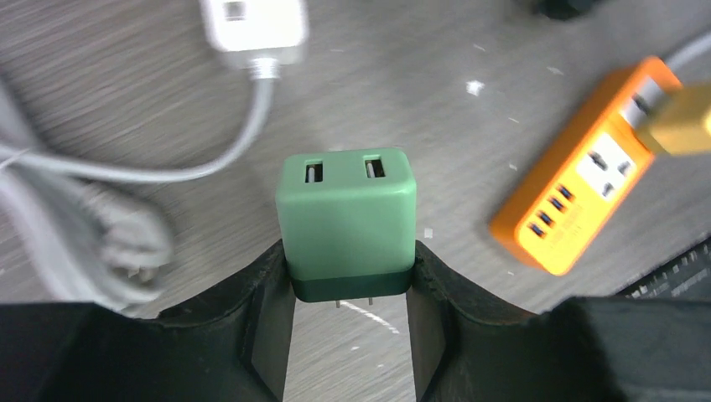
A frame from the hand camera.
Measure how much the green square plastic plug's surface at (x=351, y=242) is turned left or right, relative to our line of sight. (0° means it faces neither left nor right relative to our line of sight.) Right by 5 degrees
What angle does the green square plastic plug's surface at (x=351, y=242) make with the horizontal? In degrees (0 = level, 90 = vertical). 28 degrees
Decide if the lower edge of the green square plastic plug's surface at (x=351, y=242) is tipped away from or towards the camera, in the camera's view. Away
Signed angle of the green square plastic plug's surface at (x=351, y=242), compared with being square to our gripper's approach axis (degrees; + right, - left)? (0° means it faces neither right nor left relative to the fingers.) 4
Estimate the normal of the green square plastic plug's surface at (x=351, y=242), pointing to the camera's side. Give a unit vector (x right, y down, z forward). x=0.07, y=0.51, z=-0.85
